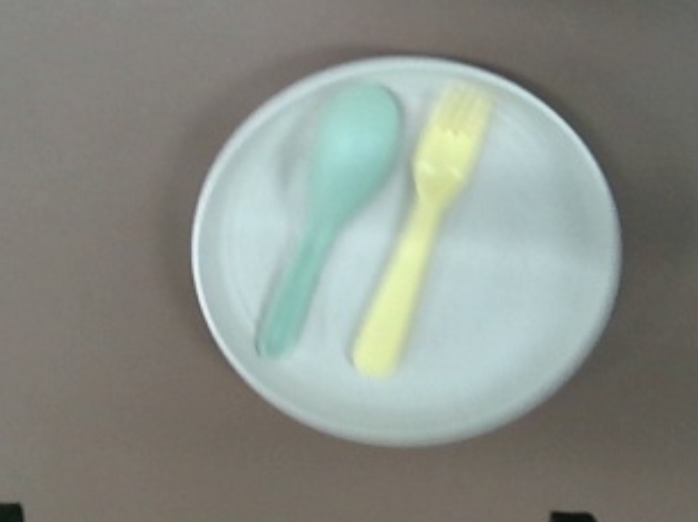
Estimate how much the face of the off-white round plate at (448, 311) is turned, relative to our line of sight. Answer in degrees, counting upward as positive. -29
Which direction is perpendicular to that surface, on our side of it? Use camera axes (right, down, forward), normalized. [-0.02, 0.44, -0.90]
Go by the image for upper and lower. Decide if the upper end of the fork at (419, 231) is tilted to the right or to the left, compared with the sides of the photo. right
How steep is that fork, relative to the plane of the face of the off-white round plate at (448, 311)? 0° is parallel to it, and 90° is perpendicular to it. 1°
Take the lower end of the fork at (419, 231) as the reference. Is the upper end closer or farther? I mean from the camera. closer
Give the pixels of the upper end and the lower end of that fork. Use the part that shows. (469, 86) and (369, 375)
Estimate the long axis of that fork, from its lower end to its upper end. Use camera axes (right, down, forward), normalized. [0.27, -0.86, -0.43]
